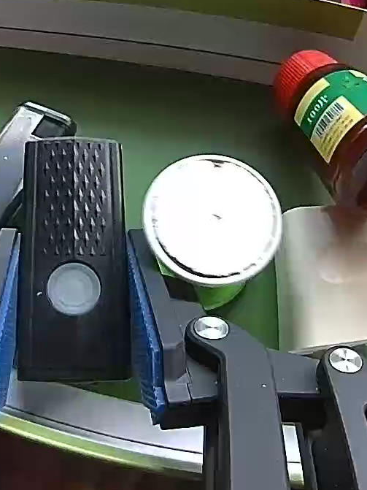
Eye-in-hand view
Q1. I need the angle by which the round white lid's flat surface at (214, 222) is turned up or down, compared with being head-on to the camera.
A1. 25° up.

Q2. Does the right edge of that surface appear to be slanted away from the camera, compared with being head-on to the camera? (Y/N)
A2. Y

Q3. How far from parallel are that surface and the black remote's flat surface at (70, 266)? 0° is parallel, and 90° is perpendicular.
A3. 4°.

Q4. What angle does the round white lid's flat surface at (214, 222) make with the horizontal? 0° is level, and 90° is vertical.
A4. 2°.

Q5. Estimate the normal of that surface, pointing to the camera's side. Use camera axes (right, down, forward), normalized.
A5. x=0.15, y=-0.36, z=-0.92

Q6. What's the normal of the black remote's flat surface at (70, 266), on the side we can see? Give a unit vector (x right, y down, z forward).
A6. x=0.18, y=-0.31, z=-0.93

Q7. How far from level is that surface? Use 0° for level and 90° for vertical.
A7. 5°.

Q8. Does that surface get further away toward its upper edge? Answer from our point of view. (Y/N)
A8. Y

